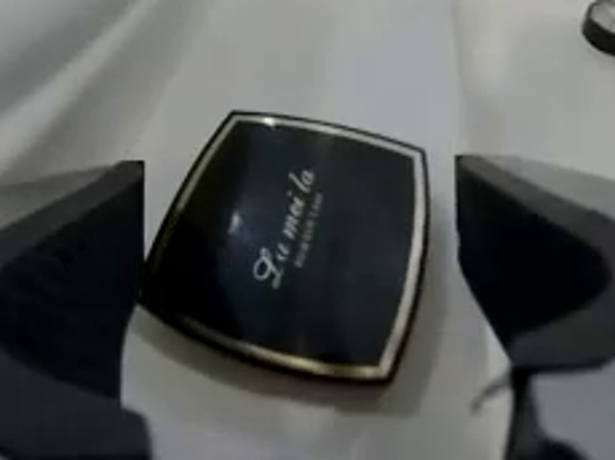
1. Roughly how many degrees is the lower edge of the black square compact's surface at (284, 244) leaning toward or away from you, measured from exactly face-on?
18° toward
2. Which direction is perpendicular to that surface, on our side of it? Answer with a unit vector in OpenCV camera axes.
[-0.08, -0.33, -0.94]
